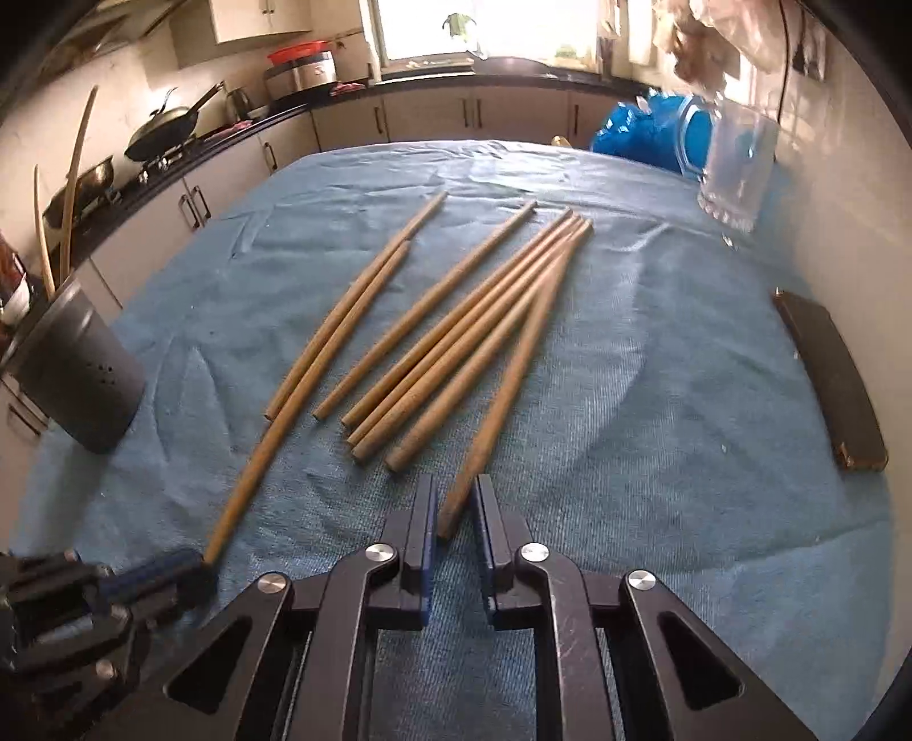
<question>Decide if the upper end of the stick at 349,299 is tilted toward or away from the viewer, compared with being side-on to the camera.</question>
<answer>away from the viewer</answer>
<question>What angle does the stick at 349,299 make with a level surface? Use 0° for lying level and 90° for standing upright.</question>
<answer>0°</answer>
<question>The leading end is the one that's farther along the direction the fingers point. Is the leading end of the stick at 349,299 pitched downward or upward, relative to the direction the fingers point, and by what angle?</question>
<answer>41° upward</answer>
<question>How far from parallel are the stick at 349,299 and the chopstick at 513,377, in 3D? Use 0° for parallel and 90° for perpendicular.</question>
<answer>6°</answer>
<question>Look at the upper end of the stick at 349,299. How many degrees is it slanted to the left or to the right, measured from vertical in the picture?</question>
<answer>38° to the right</answer>
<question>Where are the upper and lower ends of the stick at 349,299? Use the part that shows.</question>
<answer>445,190 and 266,417</answer>
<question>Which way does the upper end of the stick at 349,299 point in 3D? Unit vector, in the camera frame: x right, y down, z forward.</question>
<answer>x=0.32, y=-0.75, z=0.59</answer>
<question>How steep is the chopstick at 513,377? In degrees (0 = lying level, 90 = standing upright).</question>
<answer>0°</answer>
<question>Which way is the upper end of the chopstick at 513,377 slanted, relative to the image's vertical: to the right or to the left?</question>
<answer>to the right</answer>
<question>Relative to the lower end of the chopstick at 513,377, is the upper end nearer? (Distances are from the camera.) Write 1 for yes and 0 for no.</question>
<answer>0</answer>
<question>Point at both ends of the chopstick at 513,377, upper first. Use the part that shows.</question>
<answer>580,215 and 437,536</answer>
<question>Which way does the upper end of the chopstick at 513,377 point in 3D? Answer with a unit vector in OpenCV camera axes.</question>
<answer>x=0.42, y=-0.72, z=0.55</answer>
